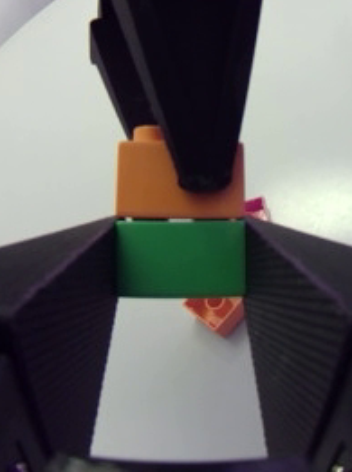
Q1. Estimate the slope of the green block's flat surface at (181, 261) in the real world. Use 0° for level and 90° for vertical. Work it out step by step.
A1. Normal (right, down, forward): (-0.02, 0.06, -1.00)
Up: (-0.40, -0.47, -0.79)
Result: 40 degrees

